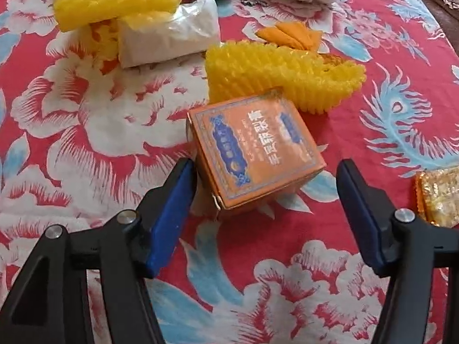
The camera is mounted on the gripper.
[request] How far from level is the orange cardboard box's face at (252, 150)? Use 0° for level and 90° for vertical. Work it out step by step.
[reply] Normal (right, down, forward): (0.09, -0.28, -0.96)
Up: (0.12, -0.31, -0.94)
Result: 3 degrees
